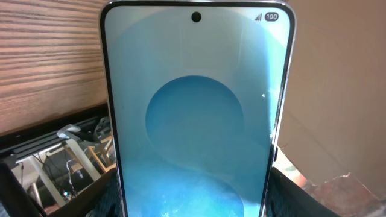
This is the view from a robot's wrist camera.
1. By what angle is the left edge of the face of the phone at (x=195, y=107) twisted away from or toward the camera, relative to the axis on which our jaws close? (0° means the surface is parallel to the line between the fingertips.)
1° away
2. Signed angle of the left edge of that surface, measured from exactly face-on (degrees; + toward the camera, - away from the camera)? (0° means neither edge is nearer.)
0
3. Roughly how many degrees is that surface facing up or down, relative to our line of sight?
16° down
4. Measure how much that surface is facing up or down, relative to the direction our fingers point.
9° up
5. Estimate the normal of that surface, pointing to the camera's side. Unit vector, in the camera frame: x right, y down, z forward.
x=-0.02, y=0.29, z=-0.96
